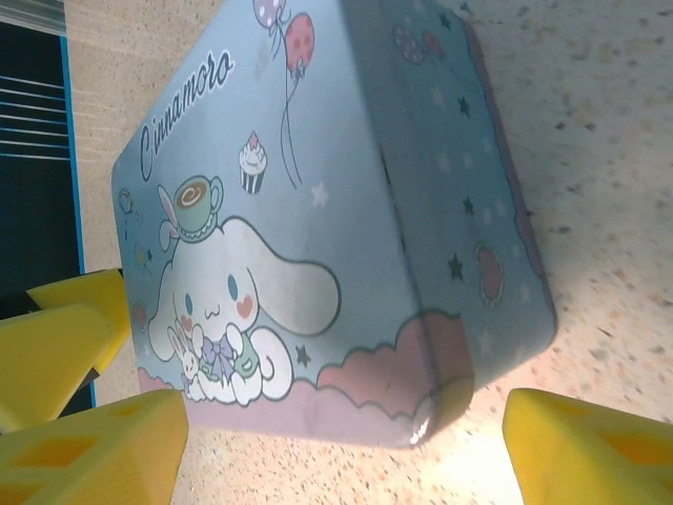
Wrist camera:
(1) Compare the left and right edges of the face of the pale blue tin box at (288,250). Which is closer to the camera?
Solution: Right.
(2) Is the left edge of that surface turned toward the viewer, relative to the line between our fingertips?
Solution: No.
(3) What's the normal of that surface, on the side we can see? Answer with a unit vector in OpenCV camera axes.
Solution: [-0.72, 0.06, -0.69]
